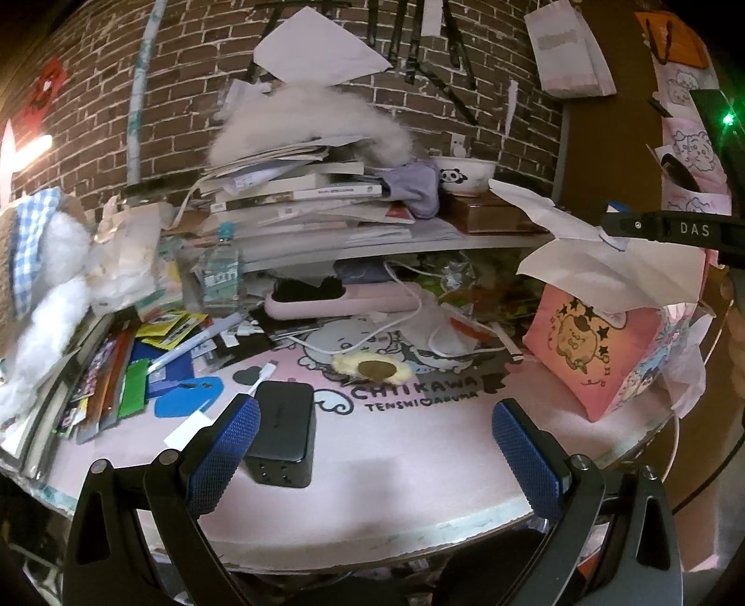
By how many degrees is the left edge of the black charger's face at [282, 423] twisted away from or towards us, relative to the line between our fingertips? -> towards by 3°
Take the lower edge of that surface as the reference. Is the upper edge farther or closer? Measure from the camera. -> farther
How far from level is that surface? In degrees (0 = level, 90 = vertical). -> 1°
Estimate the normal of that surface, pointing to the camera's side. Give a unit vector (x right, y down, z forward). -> [0.07, -0.87, -0.49]
